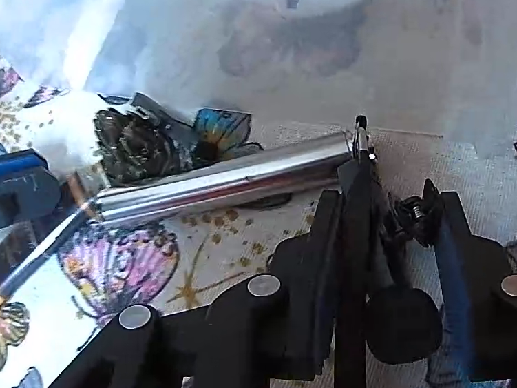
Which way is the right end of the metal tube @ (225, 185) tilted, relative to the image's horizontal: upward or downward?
up

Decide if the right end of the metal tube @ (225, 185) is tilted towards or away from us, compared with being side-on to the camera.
towards

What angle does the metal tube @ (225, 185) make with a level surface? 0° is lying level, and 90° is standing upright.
2 deg

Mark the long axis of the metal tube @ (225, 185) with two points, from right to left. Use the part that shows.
(358, 151) and (93, 215)

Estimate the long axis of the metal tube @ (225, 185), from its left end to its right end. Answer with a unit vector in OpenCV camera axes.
(0.94, -0.23, -0.26)

